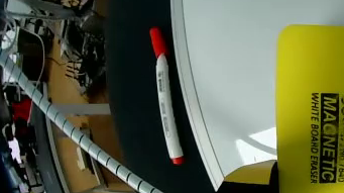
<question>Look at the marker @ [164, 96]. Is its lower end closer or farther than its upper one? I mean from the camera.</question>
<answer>closer</answer>
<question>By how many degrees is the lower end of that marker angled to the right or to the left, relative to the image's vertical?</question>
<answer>right by 7 deg</answer>
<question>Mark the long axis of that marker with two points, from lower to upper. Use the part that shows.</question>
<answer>[178, 164] and [161, 27]</answer>
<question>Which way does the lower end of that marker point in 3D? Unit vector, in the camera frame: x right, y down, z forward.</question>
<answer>x=0.13, y=0.98, z=-0.13</answer>
